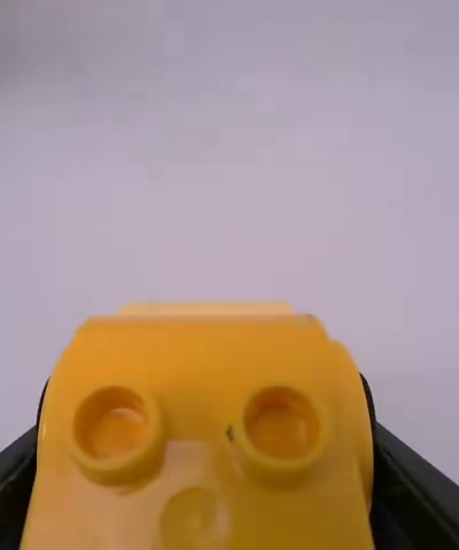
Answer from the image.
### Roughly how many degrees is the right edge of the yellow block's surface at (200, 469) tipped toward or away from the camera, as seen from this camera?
0 deg.

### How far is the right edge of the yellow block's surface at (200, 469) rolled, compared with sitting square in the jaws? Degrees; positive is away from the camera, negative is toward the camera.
1

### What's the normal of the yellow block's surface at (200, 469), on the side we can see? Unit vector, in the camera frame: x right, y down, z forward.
x=0.06, y=-0.51, z=-0.86

